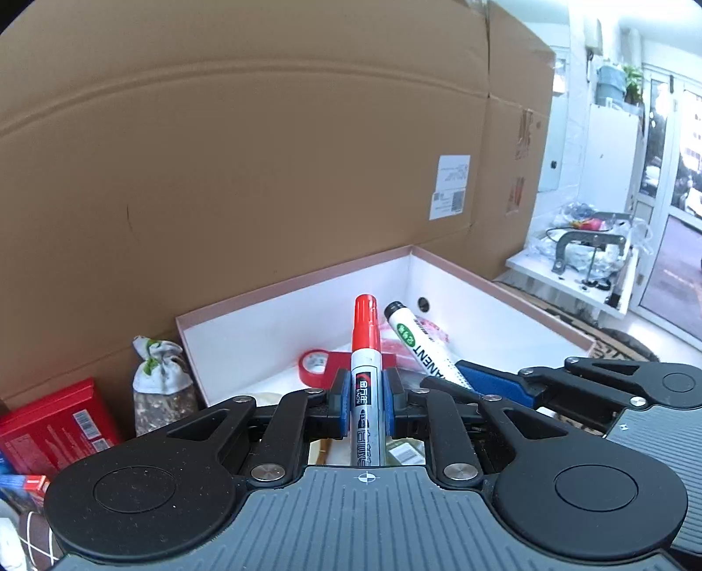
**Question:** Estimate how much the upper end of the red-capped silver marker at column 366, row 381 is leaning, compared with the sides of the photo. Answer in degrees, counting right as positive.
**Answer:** -1

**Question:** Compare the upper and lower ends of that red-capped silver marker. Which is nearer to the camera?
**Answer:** Lower

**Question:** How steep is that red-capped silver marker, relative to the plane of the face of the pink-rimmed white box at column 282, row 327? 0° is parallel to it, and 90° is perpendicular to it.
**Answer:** 51 degrees

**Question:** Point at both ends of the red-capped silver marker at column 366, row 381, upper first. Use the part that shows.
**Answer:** column 366, row 294 and column 367, row 467

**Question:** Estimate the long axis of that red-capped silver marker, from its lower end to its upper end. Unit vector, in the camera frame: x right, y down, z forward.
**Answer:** x=0.03, y=-0.51, z=0.86

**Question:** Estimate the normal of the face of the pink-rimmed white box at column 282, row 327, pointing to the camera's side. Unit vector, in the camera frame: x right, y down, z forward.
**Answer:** x=0.60, y=0.40, z=-0.69

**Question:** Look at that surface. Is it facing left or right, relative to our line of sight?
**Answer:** Right

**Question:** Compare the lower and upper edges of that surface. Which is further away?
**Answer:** Lower

